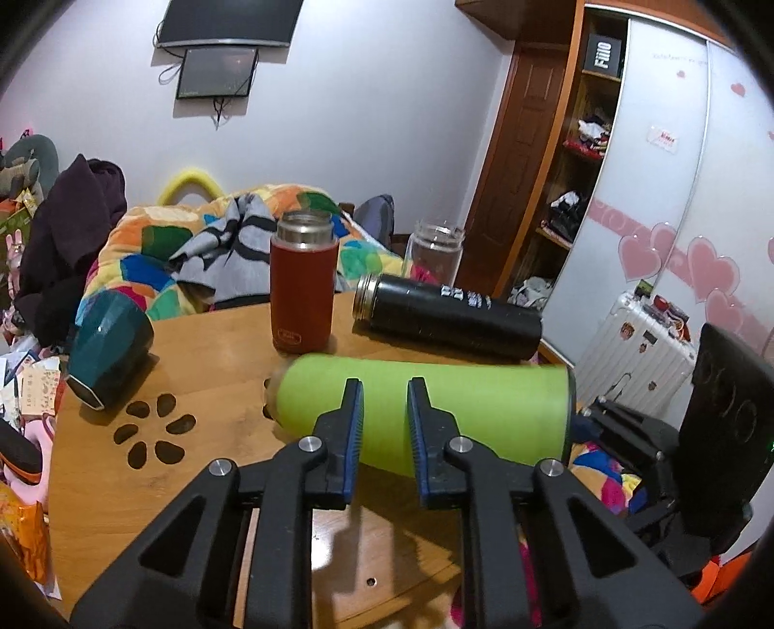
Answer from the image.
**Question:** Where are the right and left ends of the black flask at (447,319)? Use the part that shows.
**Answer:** (540,341) and (354,298)

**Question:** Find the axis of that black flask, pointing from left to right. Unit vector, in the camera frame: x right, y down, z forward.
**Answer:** [0.98, 0.22, -0.02]

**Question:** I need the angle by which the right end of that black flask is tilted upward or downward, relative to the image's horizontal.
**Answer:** Downward by 13°.

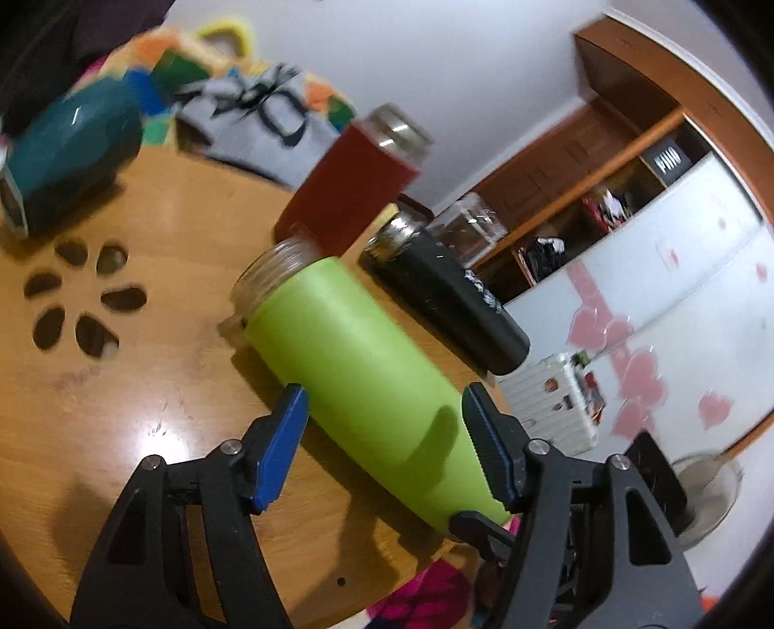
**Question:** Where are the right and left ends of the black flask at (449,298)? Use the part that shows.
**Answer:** (517,368) and (378,231)

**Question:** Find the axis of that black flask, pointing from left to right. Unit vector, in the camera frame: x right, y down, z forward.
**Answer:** [0.73, 0.61, 0.31]

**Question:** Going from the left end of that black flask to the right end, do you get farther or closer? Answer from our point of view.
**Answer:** Farther.

